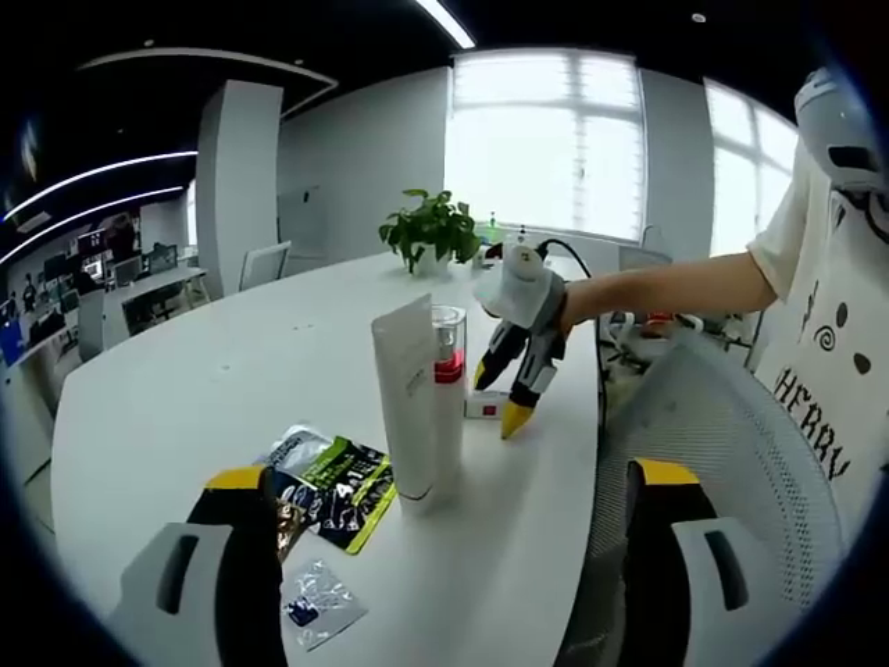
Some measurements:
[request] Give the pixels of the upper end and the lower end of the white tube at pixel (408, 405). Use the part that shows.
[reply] (403, 295) and (417, 513)
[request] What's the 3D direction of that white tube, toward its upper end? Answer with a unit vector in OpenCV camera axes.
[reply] [0.01, -0.94, -0.33]
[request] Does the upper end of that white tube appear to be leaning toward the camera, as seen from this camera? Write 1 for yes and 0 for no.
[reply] 1
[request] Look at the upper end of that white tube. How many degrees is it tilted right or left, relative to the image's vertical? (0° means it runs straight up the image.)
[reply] 4 deg left
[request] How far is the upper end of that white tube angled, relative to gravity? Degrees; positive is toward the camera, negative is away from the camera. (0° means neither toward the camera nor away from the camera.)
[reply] -4
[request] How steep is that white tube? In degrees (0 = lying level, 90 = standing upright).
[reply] 86 deg
